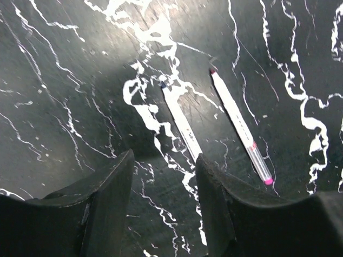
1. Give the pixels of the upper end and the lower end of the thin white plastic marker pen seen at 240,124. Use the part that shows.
211,68 and 269,184
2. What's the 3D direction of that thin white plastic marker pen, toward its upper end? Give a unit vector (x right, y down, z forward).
x=-0.50, y=-0.81, z=-0.31
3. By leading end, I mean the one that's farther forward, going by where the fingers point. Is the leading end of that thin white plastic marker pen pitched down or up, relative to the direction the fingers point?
Up.
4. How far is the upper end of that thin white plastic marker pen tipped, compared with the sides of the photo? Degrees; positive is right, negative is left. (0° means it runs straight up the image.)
-26
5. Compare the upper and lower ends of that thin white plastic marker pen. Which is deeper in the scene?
Lower.
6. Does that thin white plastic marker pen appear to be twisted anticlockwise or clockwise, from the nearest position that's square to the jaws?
Anticlockwise.
